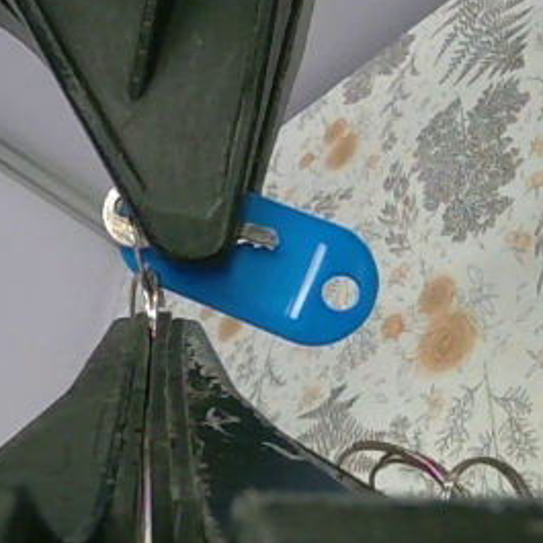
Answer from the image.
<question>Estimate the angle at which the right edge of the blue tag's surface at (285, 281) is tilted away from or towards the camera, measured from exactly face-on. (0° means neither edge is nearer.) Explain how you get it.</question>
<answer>Normal (right, down, forward): [-0.10, -0.25, -0.96]
Result: 5° towards the camera.</answer>
